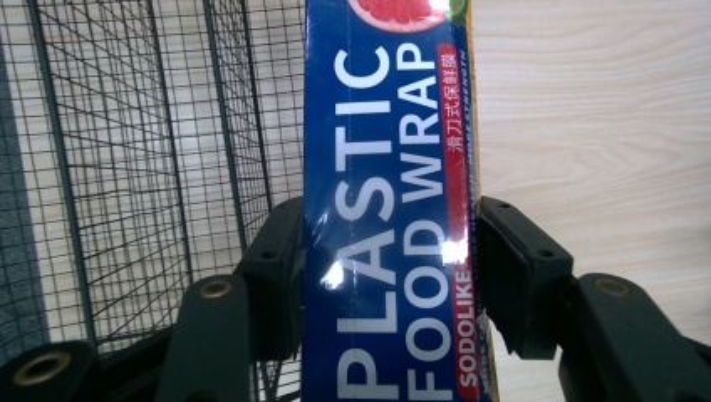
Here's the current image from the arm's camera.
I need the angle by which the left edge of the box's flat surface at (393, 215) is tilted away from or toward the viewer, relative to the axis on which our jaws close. 6° away
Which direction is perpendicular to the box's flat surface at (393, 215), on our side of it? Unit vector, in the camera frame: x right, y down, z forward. (-0.10, -0.13, -0.99)
